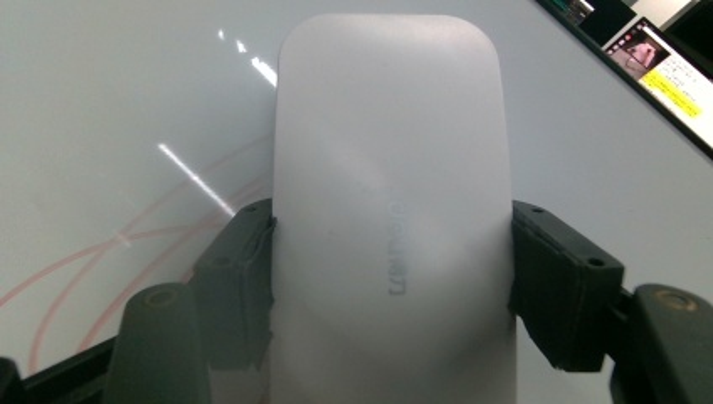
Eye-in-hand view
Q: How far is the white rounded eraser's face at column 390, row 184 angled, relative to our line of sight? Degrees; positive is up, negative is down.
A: 12
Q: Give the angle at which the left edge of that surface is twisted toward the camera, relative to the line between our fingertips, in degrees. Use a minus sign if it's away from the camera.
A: 1
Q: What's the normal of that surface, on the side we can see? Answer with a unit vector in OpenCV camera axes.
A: x=0.03, y=-0.16, z=-0.99
